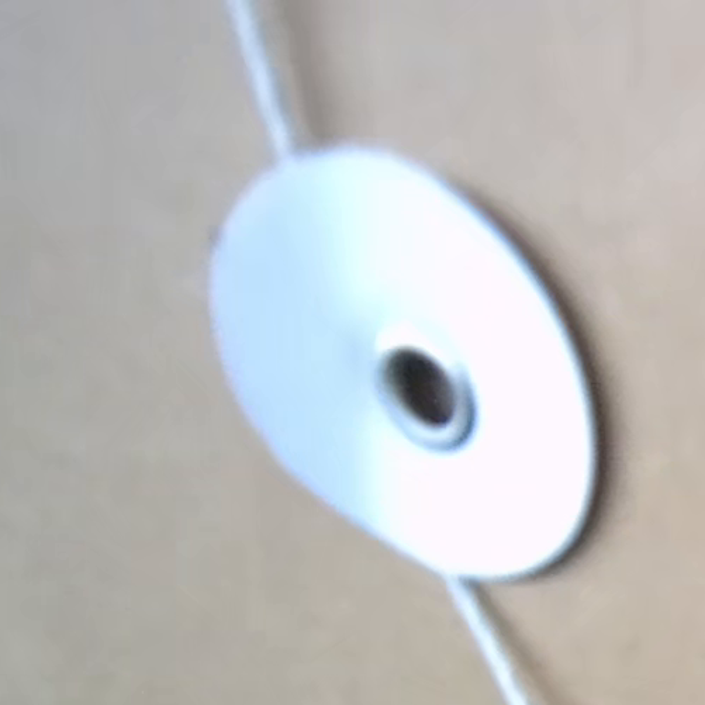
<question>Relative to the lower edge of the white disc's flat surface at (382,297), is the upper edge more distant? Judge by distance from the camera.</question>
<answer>nope</answer>
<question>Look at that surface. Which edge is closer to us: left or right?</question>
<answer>the right edge</answer>
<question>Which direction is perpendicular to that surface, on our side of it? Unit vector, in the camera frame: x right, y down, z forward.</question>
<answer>x=-0.67, y=0.23, z=-0.70</answer>
